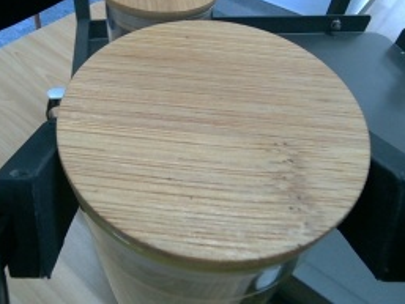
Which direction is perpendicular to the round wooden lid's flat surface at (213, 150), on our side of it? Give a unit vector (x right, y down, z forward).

(0.10, -0.57, -0.82)

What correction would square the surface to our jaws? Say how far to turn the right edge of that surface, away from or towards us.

0 degrees

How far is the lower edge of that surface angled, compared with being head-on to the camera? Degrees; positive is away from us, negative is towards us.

-35

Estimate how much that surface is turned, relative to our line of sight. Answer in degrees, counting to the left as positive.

-8

